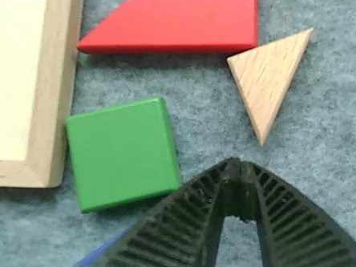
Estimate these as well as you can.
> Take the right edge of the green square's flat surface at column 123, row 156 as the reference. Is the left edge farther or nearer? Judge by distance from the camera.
Farther.
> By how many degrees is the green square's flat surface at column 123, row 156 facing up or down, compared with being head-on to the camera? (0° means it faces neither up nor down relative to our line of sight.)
Up by 1 deg.
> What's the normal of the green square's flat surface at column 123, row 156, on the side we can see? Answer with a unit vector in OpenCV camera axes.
x=-0.23, y=-0.08, z=-0.97
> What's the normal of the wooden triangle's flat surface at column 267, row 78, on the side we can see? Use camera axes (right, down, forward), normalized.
x=-0.23, y=-0.07, z=-0.97
